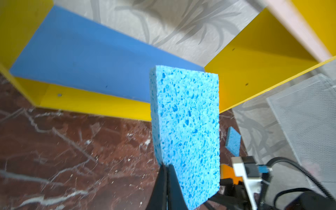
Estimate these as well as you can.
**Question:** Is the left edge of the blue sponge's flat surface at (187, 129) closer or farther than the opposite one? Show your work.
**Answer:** Normal (right, down, forward): (0.44, 0.01, -0.90)
Result: closer

